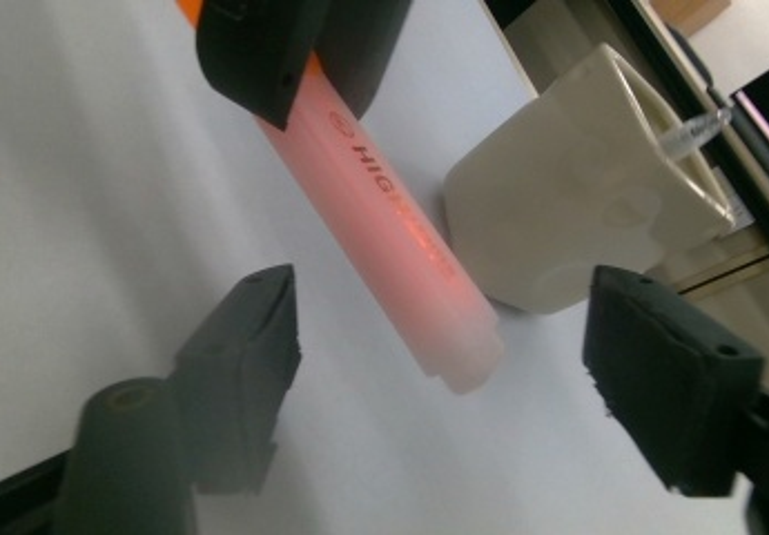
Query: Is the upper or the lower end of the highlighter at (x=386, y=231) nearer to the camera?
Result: Lower.
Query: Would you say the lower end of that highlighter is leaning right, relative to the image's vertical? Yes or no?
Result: Yes.
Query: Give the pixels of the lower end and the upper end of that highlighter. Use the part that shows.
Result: (x=486, y=381) and (x=281, y=74)
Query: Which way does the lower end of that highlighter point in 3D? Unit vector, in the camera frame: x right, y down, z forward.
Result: [0.55, 0.83, -0.10]
